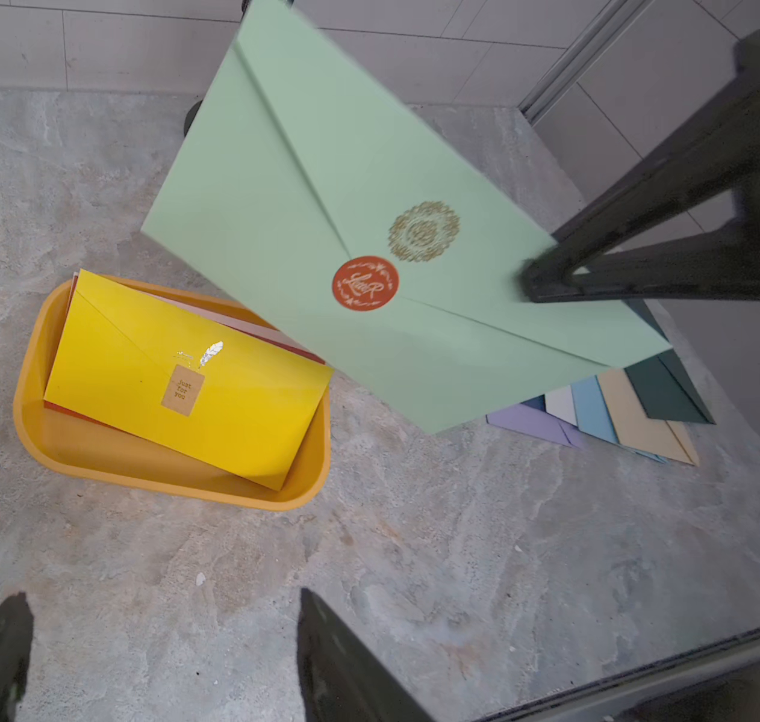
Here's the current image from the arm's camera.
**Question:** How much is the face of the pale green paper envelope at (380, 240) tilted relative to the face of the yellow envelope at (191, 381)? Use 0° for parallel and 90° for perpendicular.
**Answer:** 35 deg

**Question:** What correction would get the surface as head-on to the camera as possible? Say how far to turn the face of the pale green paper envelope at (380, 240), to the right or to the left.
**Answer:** turn it left by 7 deg

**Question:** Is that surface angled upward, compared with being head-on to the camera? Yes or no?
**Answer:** no

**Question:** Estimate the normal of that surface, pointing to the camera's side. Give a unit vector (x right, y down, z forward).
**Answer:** [0.07, 0.67, -0.74]

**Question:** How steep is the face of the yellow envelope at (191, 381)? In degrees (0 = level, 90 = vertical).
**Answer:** 39 deg

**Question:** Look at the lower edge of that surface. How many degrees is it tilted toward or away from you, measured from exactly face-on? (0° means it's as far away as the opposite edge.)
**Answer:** away by 14 deg

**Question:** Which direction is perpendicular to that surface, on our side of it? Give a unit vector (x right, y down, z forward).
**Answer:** [0.41, 0.20, -0.89]

